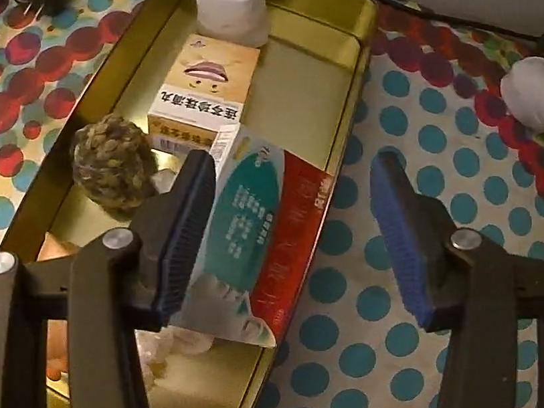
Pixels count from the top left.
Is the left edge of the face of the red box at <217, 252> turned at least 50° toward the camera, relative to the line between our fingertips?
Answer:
no
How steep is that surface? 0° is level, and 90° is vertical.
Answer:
36°
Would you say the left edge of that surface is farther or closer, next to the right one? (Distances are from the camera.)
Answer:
closer
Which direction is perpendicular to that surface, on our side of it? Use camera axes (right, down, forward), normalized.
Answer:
x=0.64, y=0.04, z=-0.77
